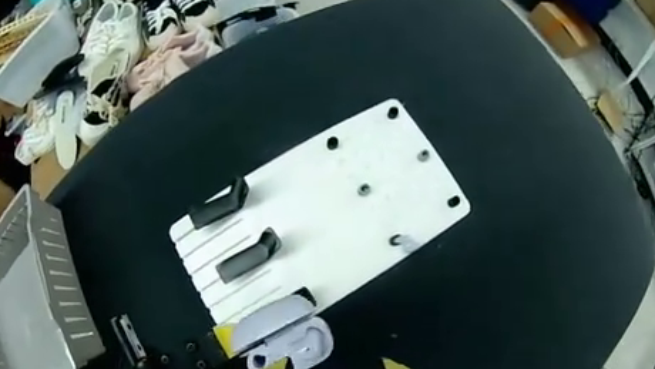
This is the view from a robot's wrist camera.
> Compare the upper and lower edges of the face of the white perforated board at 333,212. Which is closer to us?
Lower.
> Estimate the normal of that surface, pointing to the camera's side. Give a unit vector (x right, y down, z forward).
(0.03, -0.29, -0.96)
